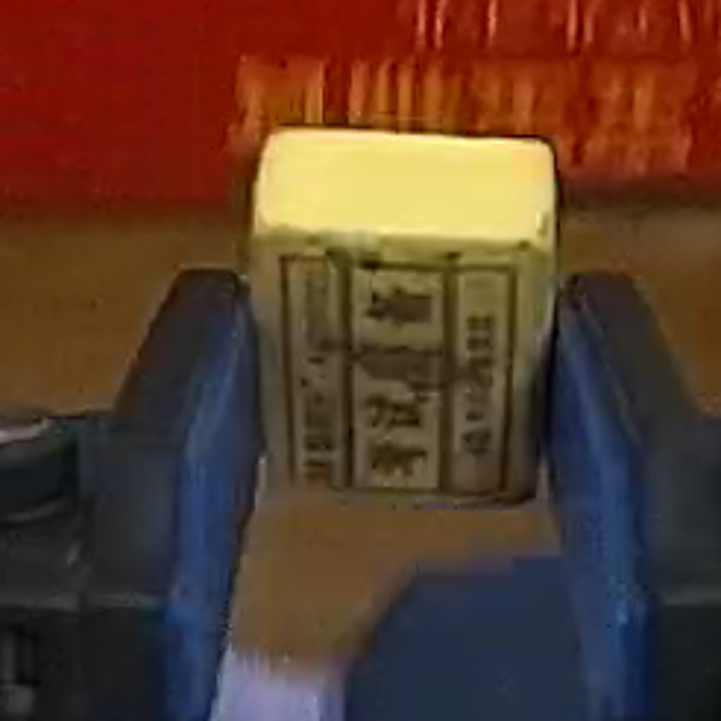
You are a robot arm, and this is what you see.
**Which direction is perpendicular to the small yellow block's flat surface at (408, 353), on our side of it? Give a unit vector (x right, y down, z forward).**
(-0.09, 0.55, -0.83)

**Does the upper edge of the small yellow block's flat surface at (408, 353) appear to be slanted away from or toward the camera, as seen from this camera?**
Toward the camera

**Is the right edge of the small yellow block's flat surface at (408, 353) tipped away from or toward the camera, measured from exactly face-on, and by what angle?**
Toward the camera by 5°

